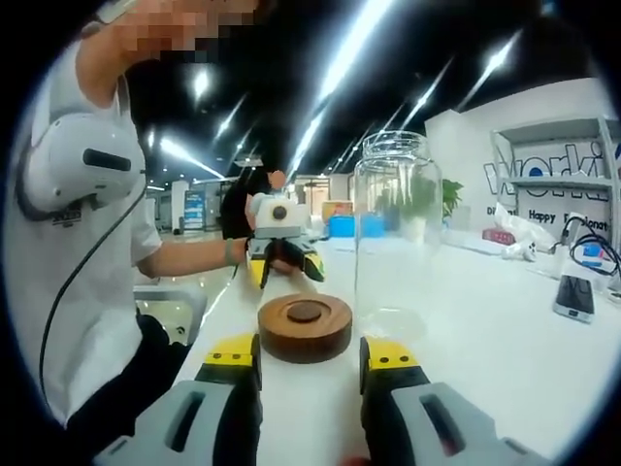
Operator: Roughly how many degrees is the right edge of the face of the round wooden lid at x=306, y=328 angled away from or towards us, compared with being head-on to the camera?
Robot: Towards by 3°.
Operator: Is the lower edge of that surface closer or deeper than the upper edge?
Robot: Closer.
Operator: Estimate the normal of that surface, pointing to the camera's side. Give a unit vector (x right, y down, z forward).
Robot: x=-0.01, y=-0.99, z=-0.17
